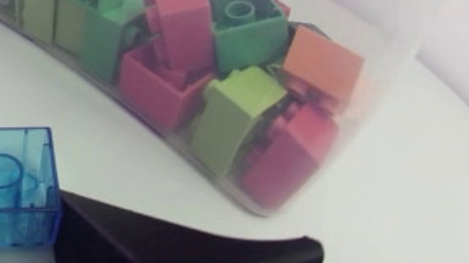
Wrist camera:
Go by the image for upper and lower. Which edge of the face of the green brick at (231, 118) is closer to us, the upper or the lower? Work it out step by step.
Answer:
Normal (right, down, forward): x=-0.46, y=0.45, z=-0.76
Result: upper
